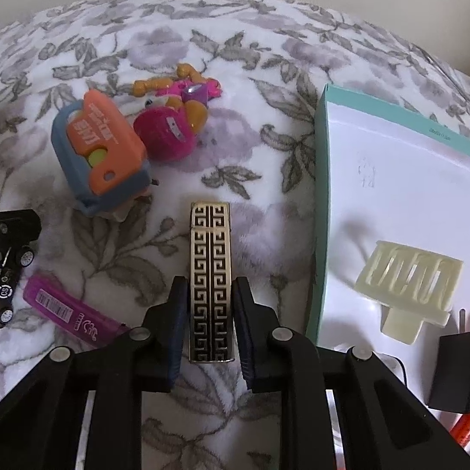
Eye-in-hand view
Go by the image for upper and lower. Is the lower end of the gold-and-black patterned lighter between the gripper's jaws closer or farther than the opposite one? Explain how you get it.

Ends: lower 212,362; upper 209,202
Axis, upper to lower (right, down, forward): [0.05, 0.94, -0.35]
Result: closer

